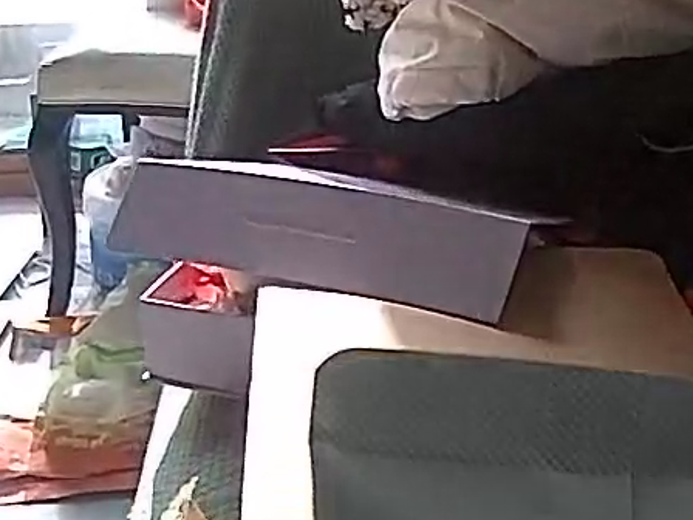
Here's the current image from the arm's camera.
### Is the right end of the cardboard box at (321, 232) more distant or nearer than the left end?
Nearer

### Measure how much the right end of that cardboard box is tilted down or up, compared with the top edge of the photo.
Down by 11 degrees

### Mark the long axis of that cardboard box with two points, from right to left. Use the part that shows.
(524, 279) and (116, 197)

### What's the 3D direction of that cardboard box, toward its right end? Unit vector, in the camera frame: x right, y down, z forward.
x=0.92, y=0.22, z=-0.34

